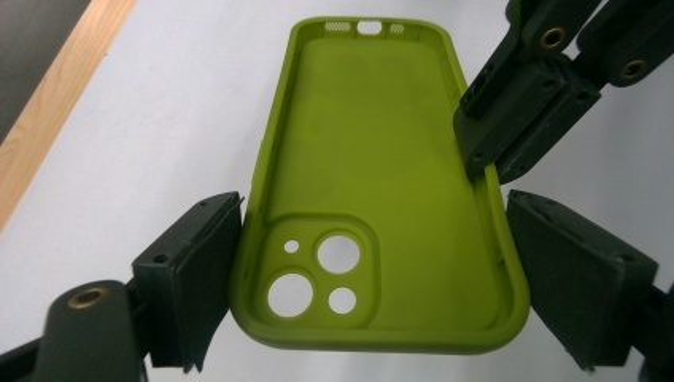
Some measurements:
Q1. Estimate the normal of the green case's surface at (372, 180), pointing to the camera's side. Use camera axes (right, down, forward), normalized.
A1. x=-0.01, y=-0.60, z=-0.80

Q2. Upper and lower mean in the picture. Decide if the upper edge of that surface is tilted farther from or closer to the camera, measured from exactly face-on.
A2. Farther.

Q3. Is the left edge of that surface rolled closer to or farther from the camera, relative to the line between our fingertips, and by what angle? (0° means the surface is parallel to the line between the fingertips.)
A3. Farther by 1 degree.

